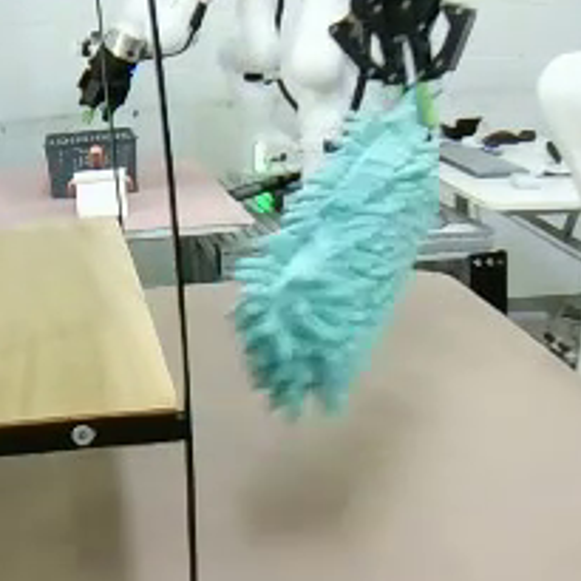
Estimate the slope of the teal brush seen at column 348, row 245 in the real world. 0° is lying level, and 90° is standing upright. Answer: 27°.
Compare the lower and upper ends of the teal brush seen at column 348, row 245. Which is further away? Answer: The upper end.
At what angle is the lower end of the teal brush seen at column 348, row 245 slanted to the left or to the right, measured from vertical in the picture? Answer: 29° to the left.
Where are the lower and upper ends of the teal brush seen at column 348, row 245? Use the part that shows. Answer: column 261, row 398 and column 429, row 89
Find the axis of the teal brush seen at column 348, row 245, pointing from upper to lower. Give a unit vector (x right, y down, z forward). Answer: [-0.39, 0.64, -0.66]
